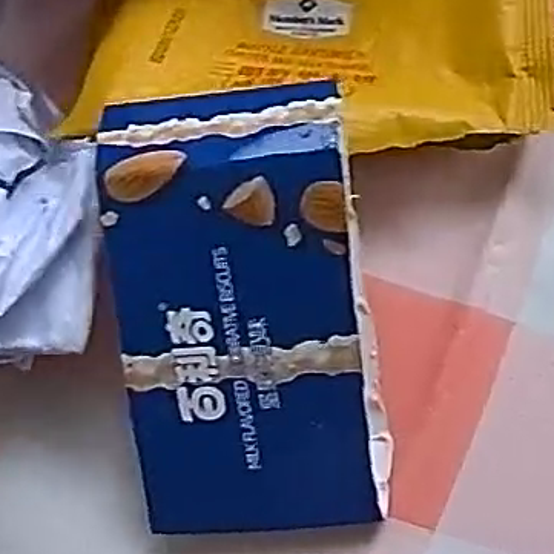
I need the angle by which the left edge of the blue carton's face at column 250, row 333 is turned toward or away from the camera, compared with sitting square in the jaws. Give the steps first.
Normal (right, down, forward): x=-0.09, y=0.23, z=-0.97
Line between the fingertips: x=1.00, y=0.01, z=-0.03
Result: Away from the camera by 3°.
